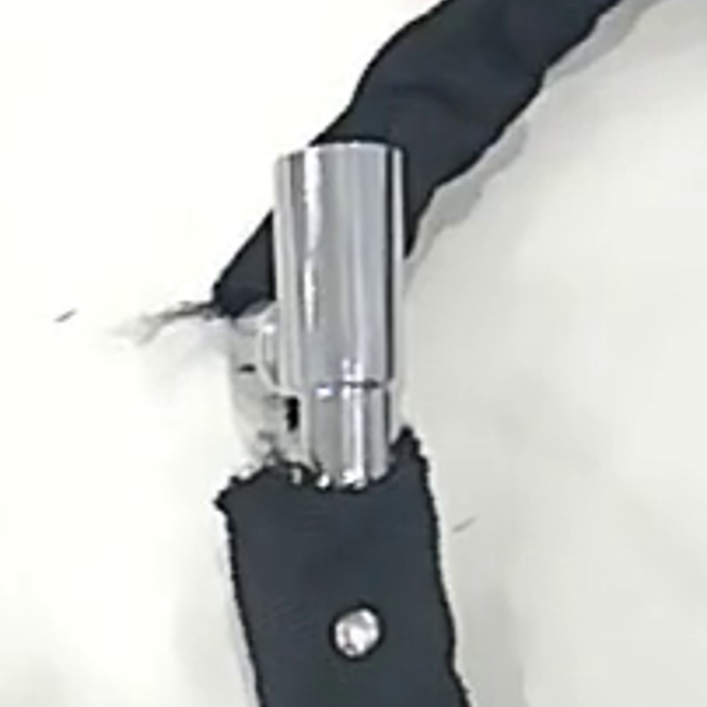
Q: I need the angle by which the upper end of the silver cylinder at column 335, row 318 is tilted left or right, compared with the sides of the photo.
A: 0 deg
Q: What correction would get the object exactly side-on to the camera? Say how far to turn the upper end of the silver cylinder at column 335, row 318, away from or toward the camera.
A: turn it toward the camera by 15 deg
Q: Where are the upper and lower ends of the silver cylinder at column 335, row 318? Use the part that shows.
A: column 336, row 144 and column 335, row 485
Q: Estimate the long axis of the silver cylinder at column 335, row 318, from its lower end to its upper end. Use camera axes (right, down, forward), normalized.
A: x=-0.01, y=-0.97, z=0.24
